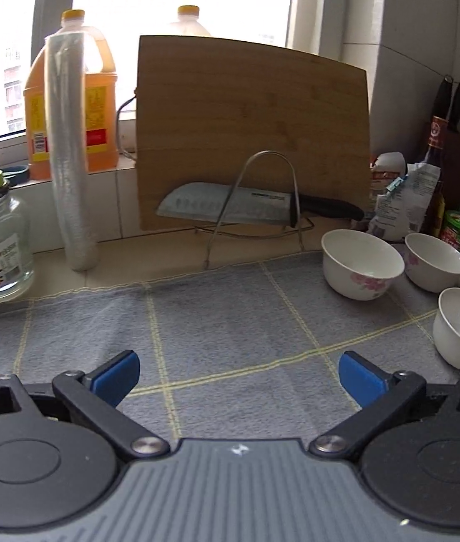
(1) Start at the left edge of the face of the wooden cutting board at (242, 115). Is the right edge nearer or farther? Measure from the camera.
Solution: farther
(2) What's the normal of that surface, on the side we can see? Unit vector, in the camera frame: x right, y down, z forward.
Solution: x=0.34, y=0.27, z=-0.90
